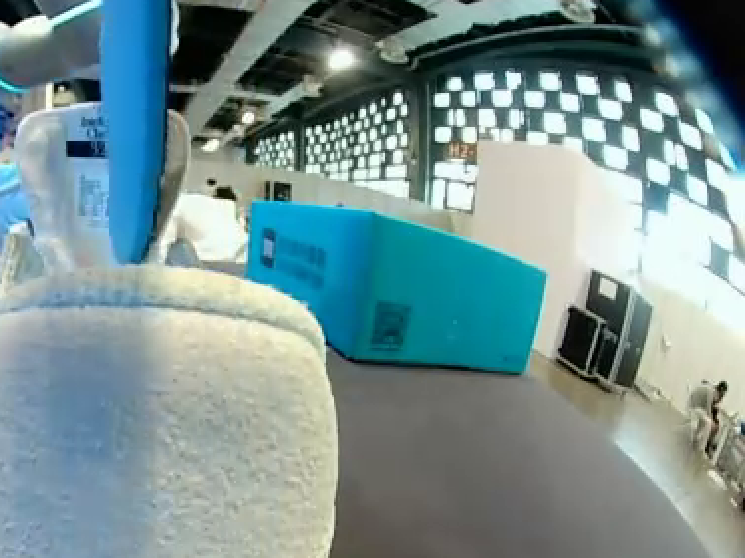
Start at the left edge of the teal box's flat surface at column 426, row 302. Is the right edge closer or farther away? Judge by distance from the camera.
farther away

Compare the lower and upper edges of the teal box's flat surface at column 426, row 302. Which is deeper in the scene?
the lower edge

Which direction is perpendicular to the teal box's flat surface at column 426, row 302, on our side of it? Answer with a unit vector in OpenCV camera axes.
(0.53, 0.21, -0.82)

